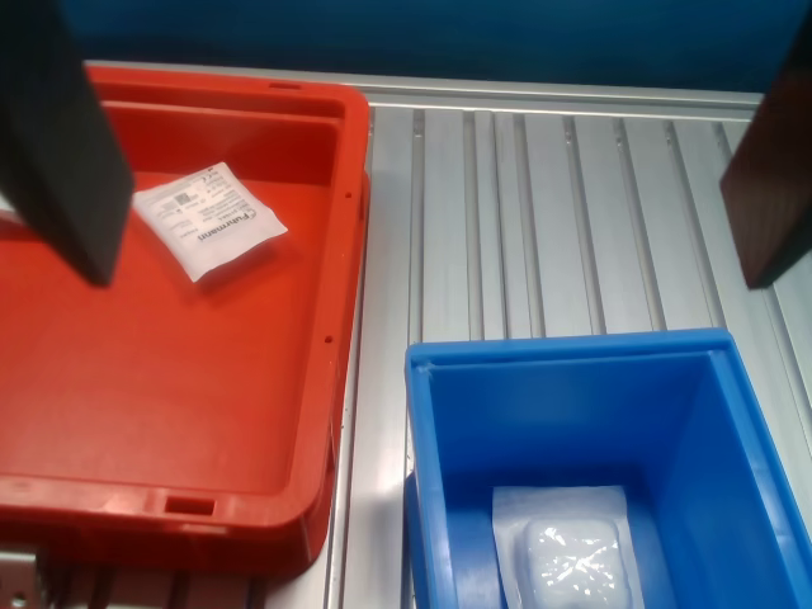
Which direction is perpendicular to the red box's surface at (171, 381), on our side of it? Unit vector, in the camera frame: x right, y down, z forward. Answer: [0.06, -0.57, -0.82]
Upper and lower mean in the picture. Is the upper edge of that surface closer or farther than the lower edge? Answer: Farther.
